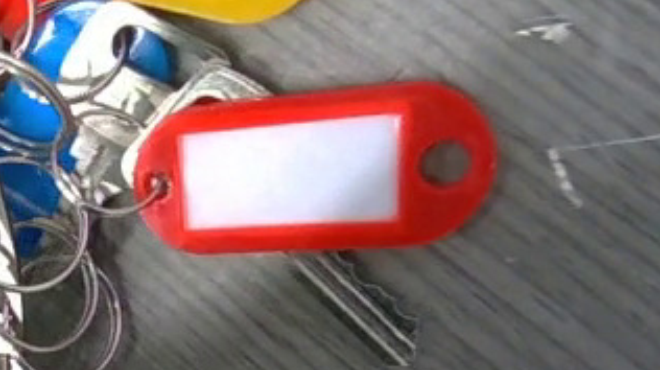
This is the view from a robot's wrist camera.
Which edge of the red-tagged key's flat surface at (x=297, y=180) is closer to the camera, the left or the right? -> right
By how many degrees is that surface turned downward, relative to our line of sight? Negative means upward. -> 11
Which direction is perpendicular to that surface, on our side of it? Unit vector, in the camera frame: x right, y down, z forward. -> [-0.16, 0.19, -0.97]
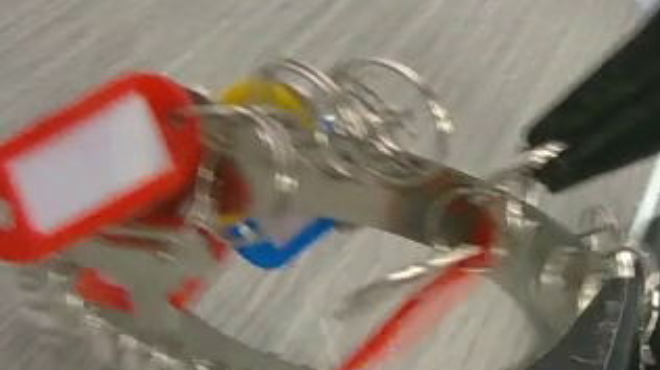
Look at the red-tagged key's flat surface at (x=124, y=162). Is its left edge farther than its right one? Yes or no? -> yes
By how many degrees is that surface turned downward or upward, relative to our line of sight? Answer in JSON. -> {"direction": "up", "degrees": 3}
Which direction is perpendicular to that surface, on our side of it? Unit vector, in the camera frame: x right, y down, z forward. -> [-0.29, -0.02, -0.96]
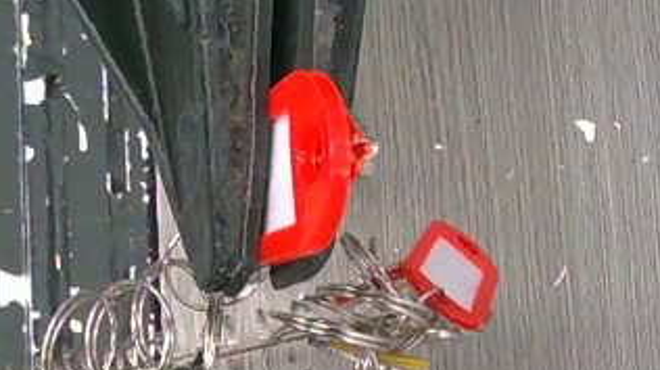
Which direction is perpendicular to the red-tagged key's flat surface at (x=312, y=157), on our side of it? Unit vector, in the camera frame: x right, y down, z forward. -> [-0.89, 0.06, -0.45]
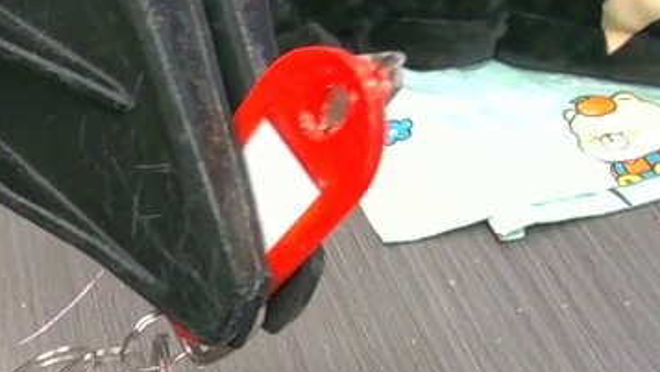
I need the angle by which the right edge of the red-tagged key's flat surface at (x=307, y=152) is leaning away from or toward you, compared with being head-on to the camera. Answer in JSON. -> {"direction": "toward", "degrees": 41}
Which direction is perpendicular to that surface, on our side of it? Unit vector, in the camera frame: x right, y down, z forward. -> [-0.63, 0.04, -0.78]
